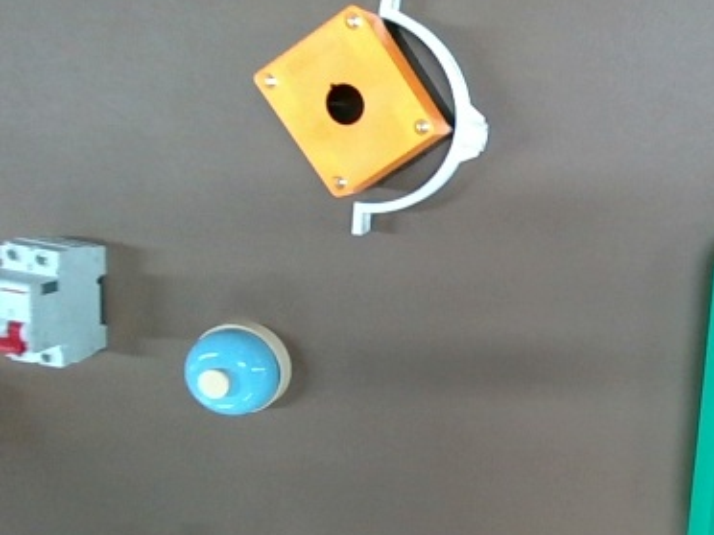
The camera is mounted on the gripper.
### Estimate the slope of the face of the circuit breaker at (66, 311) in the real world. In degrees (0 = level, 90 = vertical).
89 deg

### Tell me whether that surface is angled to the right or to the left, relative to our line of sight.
to the right

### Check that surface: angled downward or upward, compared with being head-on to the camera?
downward

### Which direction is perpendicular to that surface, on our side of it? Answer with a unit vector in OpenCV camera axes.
(0.94, 0.15, -0.32)

